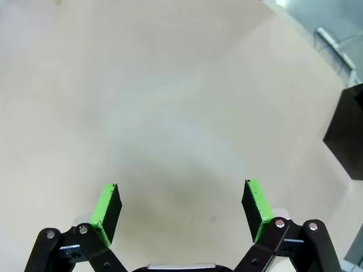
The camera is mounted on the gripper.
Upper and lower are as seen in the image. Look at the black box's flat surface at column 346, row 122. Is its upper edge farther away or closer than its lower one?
Farther away.
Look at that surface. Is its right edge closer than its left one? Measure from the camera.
Yes.
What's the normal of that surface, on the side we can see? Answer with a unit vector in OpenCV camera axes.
x=-0.78, y=-0.61, z=-0.09
